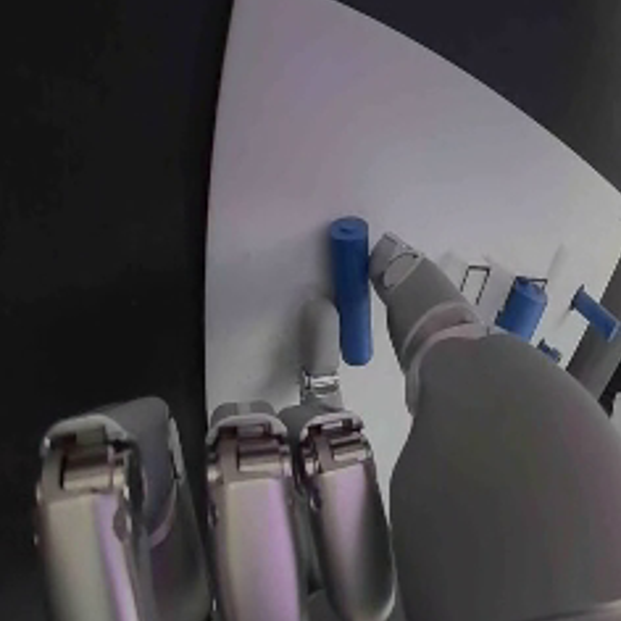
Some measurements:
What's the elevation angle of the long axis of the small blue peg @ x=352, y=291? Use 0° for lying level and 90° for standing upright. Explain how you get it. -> Ends: upper x=345, y=217; lower x=360, y=365
Axis, lower to upper (right, down, forward): x=-0.18, y=-0.80, z=-0.57
Up: x=0.41, y=0.48, z=-0.78
Result: 1°
